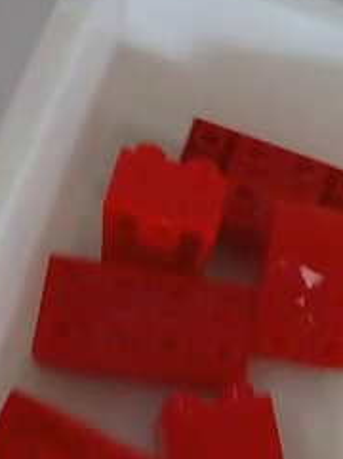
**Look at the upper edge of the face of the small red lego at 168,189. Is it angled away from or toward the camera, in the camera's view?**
away from the camera

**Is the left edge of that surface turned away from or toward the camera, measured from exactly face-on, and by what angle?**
5 degrees toward the camera

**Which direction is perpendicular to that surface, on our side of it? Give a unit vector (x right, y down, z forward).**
(0.09, -0.39, -0.92)

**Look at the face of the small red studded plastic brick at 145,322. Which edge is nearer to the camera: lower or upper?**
the lower edge

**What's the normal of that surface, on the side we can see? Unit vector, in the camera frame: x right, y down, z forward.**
(0.06, -0.39, -0.92)

